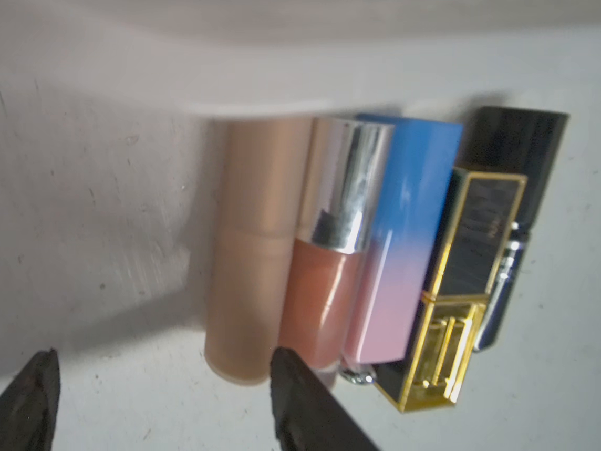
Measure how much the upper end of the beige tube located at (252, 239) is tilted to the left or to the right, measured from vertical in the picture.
To the right by 9°
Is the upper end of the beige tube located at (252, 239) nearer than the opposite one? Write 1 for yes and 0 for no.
1
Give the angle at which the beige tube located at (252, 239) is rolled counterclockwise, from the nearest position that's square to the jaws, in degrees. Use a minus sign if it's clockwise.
-7
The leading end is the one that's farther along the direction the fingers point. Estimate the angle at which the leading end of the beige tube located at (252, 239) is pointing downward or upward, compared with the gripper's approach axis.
Upward by 73°
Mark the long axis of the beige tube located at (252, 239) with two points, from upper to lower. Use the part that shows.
(271, 111) and (231, 382)
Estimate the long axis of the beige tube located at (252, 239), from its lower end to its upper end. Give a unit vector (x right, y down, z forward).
[0.20, -0.95, -0.26]
